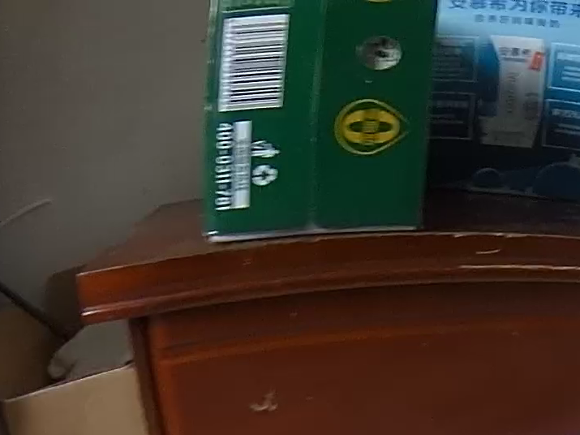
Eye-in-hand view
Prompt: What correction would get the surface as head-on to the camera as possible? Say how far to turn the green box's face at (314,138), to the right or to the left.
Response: Turn it 1 degree left.

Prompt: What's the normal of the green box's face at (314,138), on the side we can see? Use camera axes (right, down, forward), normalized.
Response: (-0.01, 0.11, -0.99)

